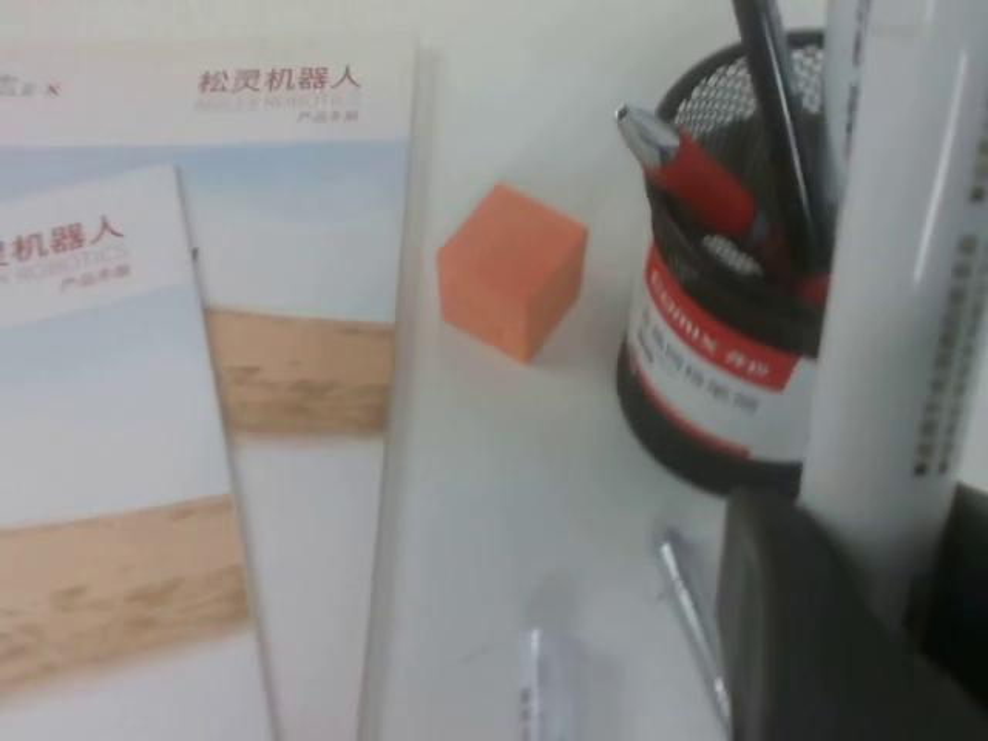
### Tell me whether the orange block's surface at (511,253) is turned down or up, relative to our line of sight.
up

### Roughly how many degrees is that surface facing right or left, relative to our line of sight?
5° left

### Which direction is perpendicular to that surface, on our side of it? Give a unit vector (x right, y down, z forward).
x=-0.09, y=-0.46, z=-0.88

